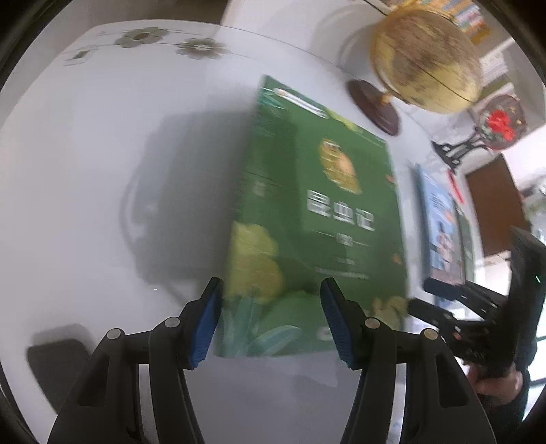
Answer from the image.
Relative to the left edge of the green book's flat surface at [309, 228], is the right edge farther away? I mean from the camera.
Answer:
yes
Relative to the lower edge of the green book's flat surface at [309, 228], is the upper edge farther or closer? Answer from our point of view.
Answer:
farther
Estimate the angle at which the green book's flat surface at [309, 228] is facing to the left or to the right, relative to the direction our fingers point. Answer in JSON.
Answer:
{"direction": "right", "degrees": 26}
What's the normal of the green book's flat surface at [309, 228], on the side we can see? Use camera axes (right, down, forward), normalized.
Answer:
(0.41, -0.28, -0.87)
